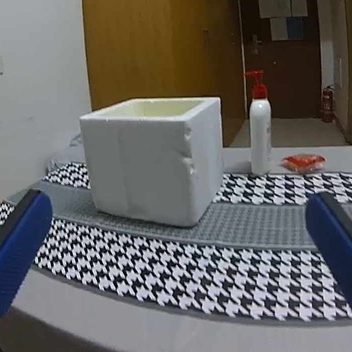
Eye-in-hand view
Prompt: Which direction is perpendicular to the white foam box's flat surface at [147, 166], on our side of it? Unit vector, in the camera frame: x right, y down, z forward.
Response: [-0.36, 0.39, -0.85]

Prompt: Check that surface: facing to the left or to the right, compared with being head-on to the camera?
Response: Left

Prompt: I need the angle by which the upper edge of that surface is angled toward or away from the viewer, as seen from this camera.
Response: Toward by 24°

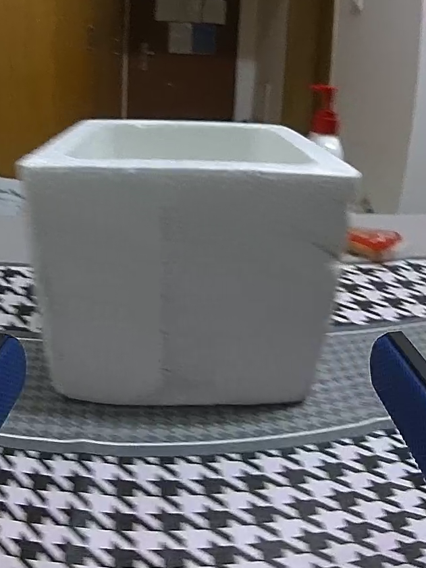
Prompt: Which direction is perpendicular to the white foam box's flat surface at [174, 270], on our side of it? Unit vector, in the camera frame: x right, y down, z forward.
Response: [0.10, 0.50, -0.86]

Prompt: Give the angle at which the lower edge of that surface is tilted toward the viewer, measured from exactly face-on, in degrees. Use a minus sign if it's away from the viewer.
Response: -28

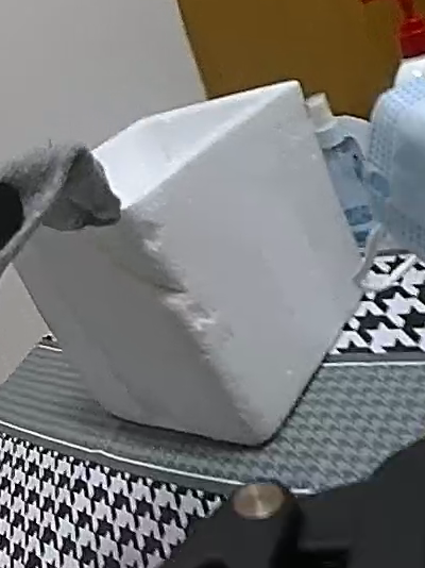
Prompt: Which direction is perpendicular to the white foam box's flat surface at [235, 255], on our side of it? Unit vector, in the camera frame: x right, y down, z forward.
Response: [0.69, -0.03, -0.72]

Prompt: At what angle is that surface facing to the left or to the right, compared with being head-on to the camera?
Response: Right by 46°

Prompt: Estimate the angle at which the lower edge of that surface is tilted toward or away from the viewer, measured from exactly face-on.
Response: Toward by 4°

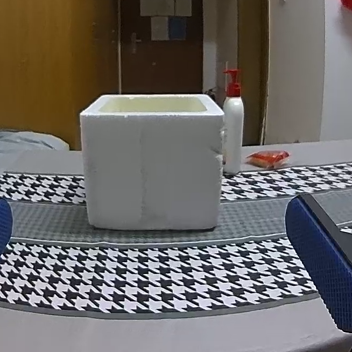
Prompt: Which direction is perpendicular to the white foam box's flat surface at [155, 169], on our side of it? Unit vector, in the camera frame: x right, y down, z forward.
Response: [0.06, 0.38, -0.92]

